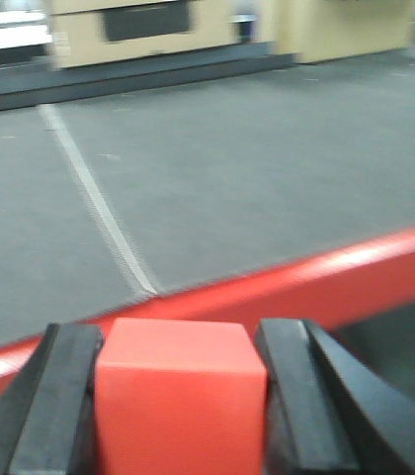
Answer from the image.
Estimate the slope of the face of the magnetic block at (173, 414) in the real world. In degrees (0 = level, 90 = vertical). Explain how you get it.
Normal (right, down, forward): x=0.04, y=0.14, z=-0.99
Up: x=-0.01, y=-0.84, z=-0.55
Result: 65°.

